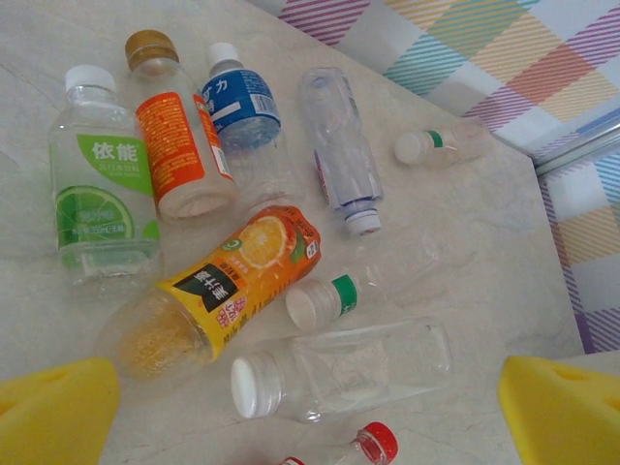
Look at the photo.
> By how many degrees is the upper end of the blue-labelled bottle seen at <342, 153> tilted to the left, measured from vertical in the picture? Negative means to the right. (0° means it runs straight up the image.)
15
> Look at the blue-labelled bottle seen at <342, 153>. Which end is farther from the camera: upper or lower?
Upper
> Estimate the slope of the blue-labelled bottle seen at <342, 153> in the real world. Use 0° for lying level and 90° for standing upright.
4 deg
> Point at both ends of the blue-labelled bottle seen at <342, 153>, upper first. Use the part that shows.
<318, 66> and <363, 234>
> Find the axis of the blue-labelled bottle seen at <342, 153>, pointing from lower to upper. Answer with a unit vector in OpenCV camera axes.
[-0.23, -0.96, 0.18]
